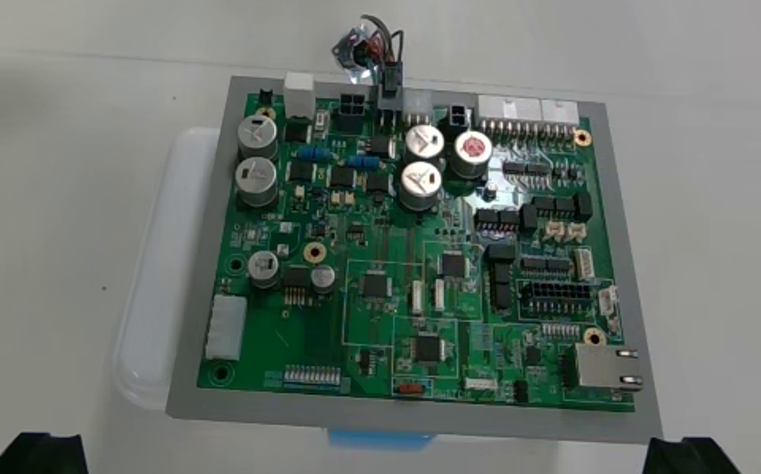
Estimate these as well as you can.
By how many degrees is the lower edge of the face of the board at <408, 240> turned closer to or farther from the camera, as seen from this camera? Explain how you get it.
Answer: Normal (right, down, forward): (0.07, -0.39, -0.92)
Result: Closer to the camera by 23°.
